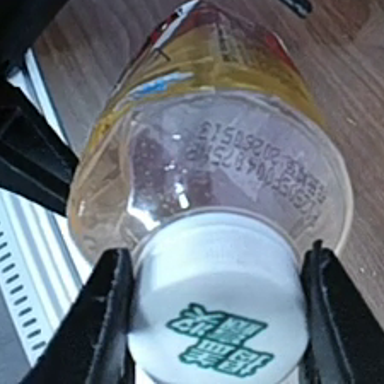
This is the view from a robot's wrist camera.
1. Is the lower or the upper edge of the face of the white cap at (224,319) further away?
Lower
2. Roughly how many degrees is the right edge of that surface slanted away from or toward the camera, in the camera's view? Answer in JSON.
{"direction": "away", "degrees": 6}
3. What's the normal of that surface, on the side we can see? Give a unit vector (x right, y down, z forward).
(0.03, 0.30, -0.95)
